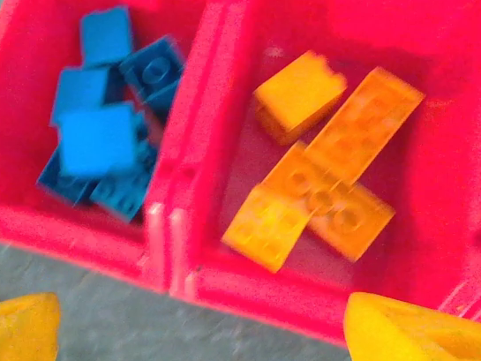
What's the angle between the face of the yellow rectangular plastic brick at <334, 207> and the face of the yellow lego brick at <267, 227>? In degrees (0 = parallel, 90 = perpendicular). 7°
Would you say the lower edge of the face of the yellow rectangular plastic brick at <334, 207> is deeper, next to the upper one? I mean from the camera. no
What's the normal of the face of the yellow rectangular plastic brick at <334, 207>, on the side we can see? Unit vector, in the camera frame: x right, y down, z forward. [-0.01, -0.25, -0.97]
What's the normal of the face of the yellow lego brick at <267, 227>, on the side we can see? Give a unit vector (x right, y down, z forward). [0.00, -0.12, -0.99]
